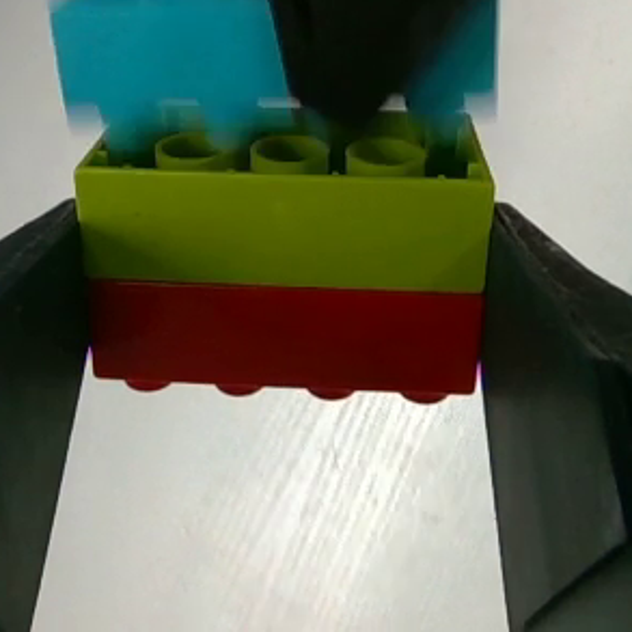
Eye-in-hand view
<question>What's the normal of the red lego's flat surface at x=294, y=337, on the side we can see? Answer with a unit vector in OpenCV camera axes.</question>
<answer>[-0.08, 0.56, -0.83]</answer>
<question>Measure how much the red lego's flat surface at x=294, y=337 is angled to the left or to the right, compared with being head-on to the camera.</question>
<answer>7° to the left.</answer>
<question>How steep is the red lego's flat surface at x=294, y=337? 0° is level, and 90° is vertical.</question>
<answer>40°.</answer>
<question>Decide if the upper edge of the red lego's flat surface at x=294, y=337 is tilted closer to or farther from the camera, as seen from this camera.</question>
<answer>Closer to the camera.</answer>
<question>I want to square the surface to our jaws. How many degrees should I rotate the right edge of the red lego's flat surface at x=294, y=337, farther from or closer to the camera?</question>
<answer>Turn it 5° farther from the camera.</answer>
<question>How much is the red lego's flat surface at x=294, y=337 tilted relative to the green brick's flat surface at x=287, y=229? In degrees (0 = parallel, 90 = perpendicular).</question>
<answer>1°.</answer>
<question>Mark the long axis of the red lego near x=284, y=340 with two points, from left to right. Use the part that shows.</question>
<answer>x=84, y=335 and x=482, y=344</answer>
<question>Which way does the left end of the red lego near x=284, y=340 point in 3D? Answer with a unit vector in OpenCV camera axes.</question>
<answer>[-1.00, -0.02, 0.09]</answer>
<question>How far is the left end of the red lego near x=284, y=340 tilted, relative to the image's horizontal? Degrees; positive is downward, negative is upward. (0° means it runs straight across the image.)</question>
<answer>-1</answer>
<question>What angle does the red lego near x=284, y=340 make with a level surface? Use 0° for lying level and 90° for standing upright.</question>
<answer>19°.</answer>
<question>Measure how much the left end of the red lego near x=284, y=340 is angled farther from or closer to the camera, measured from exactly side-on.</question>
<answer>7° farther from the camera.</answer>
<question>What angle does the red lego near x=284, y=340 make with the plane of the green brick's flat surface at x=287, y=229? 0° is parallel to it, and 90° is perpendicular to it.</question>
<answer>1°.</answer>
